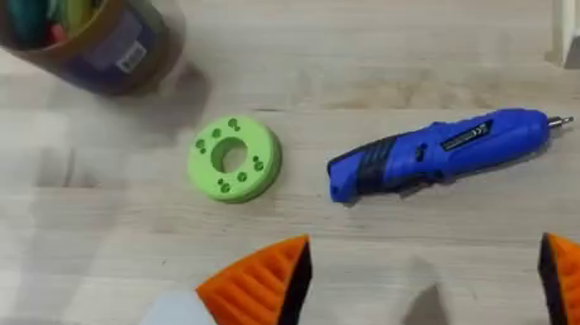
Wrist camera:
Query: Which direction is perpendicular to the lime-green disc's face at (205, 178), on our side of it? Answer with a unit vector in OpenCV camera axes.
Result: [-0.36, -0.36, -0.86]
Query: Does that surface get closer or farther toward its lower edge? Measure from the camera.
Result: closer
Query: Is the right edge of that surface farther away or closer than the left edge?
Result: closer
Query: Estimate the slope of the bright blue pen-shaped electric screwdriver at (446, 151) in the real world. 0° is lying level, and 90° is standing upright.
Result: 2 degrees
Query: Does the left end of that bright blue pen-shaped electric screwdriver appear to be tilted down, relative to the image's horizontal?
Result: yes
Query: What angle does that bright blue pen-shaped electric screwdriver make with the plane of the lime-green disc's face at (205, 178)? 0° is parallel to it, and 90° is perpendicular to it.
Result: 2 degrees
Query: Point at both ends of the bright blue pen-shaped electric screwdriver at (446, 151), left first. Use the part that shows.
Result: (327, 182) and (573, 118)
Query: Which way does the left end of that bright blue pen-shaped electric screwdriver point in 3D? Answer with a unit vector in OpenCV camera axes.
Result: [-0.91, 0.27, 0.32]
